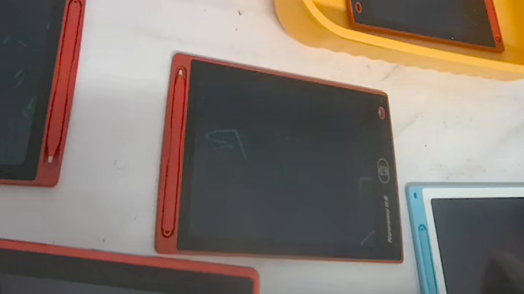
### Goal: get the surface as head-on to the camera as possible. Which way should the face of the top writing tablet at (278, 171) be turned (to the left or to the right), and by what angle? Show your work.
Normal (right, down, forward): x=0.43, y=-0.17, z=-0.89
Result: Turn it to the left by 28 degrees.

